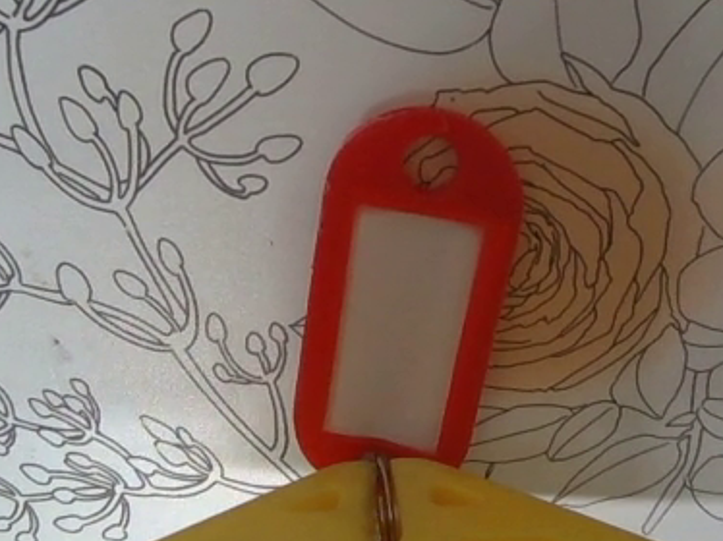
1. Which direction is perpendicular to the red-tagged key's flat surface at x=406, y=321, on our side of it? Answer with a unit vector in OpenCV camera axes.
(-0.12, 0.38, -0.92)
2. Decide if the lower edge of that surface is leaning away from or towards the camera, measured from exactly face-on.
Away.
